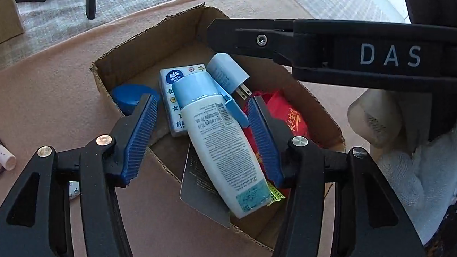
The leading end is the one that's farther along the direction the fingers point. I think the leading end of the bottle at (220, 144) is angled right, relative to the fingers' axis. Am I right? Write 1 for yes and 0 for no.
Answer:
0
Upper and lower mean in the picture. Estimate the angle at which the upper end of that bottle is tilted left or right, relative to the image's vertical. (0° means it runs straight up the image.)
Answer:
Left by 26°
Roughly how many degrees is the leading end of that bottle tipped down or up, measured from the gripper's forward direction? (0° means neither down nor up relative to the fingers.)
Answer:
Up by 38°
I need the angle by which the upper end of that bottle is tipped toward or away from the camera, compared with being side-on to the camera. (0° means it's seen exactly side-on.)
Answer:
Away by 7°
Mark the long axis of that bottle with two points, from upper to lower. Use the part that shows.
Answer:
(188, 74) and (254, 211)
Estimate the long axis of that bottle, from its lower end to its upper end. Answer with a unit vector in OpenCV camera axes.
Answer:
(-0.44, -0.89, 0.15)
